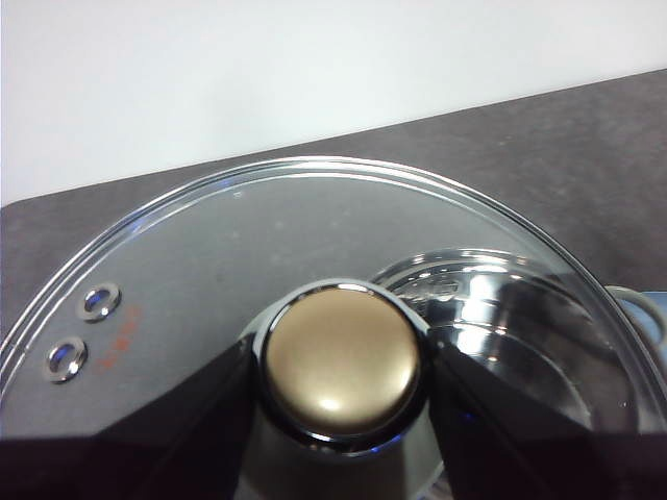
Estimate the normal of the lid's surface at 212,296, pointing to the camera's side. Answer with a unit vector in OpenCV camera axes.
(-0.03, -0.56, -0.83)
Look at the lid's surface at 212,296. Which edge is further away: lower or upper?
Upper
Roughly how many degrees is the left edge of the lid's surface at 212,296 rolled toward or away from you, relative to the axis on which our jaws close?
0 degrees
